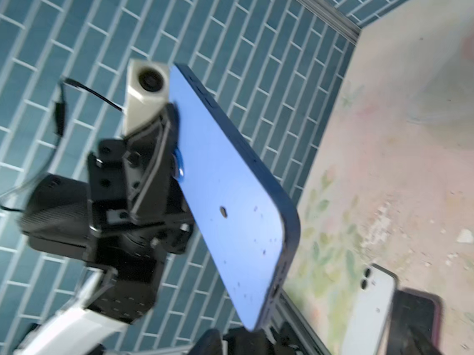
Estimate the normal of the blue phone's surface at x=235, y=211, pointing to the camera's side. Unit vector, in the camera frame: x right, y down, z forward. x=-0.90, y=0.09, z=-0.44
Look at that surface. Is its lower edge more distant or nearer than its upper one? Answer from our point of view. more distant
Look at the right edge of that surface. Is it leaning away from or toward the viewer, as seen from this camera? toward
